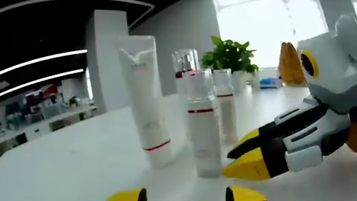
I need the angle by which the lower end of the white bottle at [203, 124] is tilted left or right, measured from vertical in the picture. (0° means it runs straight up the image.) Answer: 6 deg right.
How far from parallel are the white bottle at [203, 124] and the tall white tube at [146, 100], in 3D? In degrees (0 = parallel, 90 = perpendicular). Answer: 3 deg.
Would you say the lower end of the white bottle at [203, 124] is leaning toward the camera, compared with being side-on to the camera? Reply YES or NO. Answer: NO
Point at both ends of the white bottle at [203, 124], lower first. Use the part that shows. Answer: [209, 177] and [197, 70]
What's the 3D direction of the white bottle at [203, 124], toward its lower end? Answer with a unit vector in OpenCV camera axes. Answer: [0.14, 0.99, 0.08]
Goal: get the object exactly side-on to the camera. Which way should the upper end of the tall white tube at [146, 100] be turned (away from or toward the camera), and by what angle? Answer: Turn it 5 deg away from the camera.
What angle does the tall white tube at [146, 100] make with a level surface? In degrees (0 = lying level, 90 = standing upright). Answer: 89 deg.
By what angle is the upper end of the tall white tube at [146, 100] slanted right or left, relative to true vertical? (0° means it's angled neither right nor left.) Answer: 1 deg left.
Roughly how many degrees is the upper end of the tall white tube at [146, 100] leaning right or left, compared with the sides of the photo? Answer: 12 deg left.
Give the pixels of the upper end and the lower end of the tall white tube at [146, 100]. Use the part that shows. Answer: [134, 34] and [161, 166]
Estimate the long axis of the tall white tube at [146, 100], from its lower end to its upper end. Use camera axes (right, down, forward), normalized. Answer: [-0.18, -0.98, -0.11]
